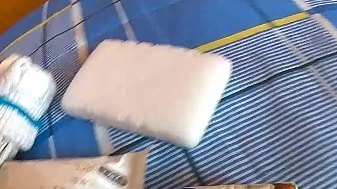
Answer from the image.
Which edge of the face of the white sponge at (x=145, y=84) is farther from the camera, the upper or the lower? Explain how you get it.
Normal (right, down, forward): (-0.25, -0.51, -0.82)
Result: Upper.
